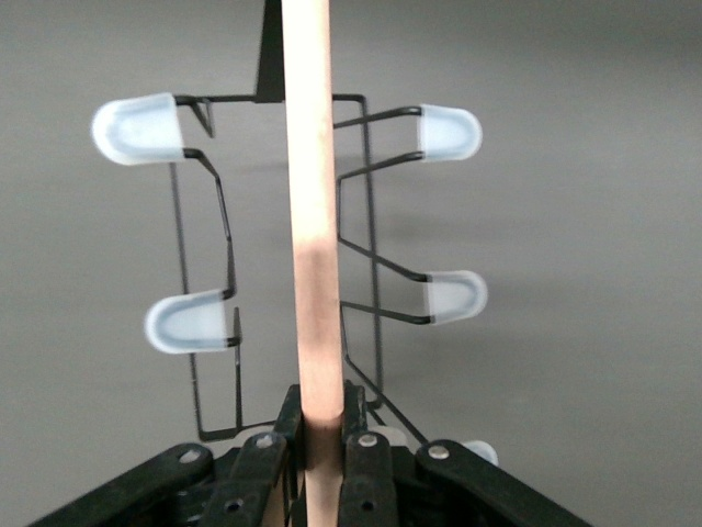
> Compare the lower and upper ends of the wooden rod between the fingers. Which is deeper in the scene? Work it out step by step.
Ends: upper (300, 0); lower (329, 526)
Axis, lower to upper (right, down, forward): [-0.04, -0.98, -0.19]
Result: Lower.
